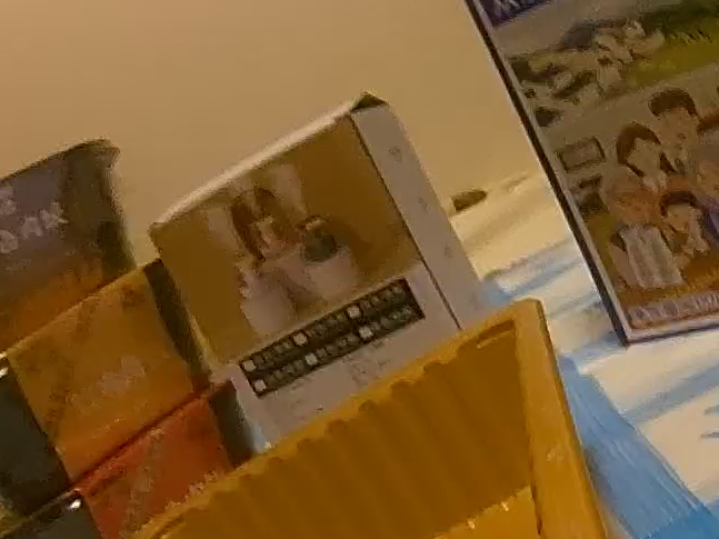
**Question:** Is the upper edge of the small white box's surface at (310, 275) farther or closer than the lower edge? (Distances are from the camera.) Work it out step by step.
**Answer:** Normal (right, down, forward): [-0.21, 0.22, -0.95]
Result: closer

